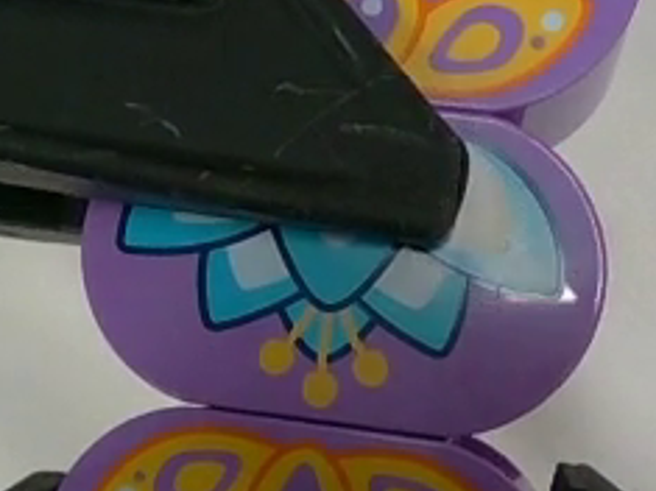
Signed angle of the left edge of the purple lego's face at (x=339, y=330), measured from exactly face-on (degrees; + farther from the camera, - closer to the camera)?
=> 8
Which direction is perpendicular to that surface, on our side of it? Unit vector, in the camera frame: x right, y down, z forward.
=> x=-0.15, y=-0.03, z=-0.99
